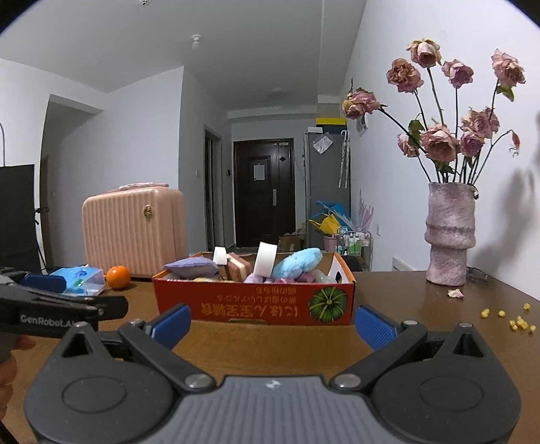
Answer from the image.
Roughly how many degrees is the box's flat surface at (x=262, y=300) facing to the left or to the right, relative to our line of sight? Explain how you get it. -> Normal (right, down, forward): [-0.12, 0.13, -0.98]
Result: Left by 9 deg.
